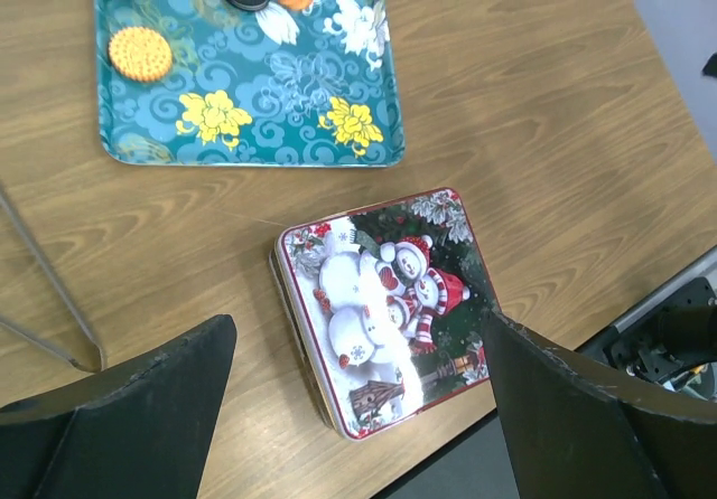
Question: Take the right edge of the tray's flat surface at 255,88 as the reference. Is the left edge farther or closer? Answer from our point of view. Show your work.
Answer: Normal (right, down, forward): x=0.33, y=-0.21, z=-0.92
Result: Closer.

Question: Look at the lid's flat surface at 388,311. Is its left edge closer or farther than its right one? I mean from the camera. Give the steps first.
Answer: Normal (right, down, forward): x=0.31, y=-0.21, z=-0.93
Result: Closer.

